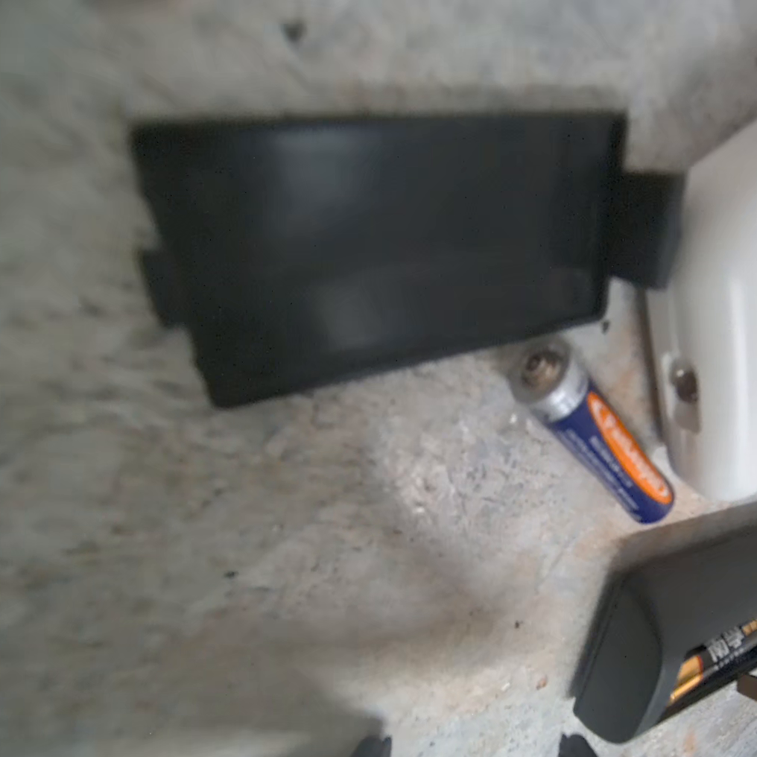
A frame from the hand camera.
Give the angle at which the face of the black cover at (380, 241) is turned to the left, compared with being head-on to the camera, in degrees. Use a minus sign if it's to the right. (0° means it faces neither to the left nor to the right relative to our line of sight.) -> -20
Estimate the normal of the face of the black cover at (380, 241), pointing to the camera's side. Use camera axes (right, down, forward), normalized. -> x=0.34, y=0.32, z=-0.88
